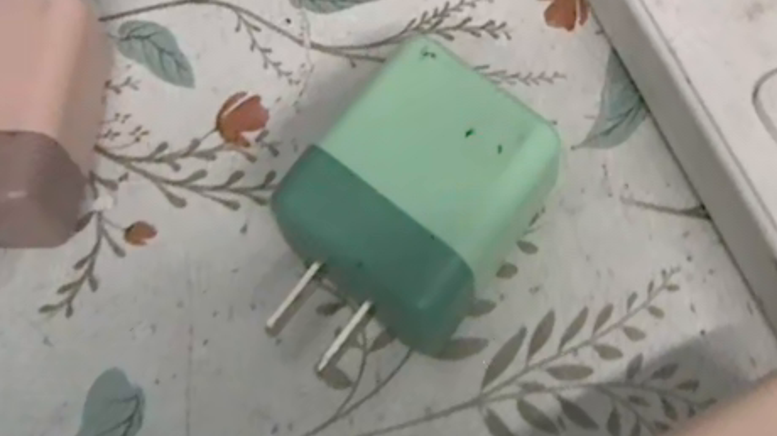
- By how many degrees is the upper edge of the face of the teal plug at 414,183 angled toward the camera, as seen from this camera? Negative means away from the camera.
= -22
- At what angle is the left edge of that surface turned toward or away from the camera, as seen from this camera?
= Away by 3 degrees
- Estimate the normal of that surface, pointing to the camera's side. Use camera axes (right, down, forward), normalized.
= (-0.08, -0.35, -0.93)
